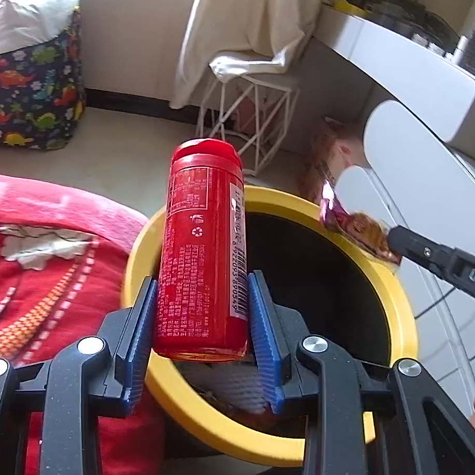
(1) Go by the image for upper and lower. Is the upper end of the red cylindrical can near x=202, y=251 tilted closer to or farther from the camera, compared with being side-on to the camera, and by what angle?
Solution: farther from the camera by 26 degrees
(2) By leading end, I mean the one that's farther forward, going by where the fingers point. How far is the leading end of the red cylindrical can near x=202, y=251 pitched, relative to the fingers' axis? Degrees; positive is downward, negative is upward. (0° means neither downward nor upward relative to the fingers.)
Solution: -45
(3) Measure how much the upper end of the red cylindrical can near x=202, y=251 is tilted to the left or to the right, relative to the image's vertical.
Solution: 0 degrees
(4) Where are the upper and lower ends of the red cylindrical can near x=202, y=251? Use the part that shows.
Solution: x=202, y=138 and x=202, y=363
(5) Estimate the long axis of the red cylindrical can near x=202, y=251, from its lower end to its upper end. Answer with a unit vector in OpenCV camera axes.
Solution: x=-0.05, y=-0.91, z=0.42
